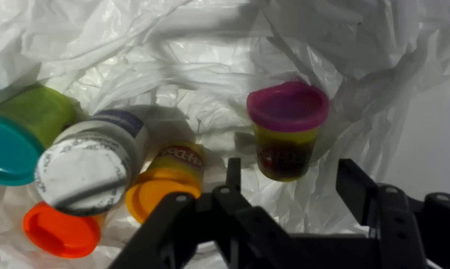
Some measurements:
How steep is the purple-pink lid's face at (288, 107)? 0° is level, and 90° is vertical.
79°
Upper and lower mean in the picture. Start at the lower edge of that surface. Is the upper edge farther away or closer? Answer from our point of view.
Farther away
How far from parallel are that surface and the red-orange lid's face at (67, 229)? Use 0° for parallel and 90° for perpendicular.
75°
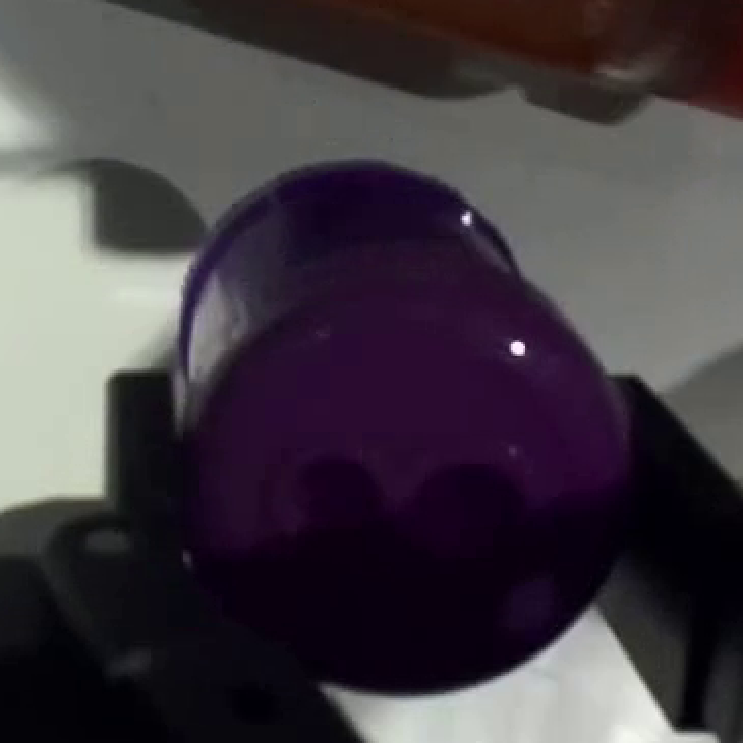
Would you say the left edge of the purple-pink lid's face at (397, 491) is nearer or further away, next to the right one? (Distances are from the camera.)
Nearer
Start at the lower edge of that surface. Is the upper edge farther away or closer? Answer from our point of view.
Closer
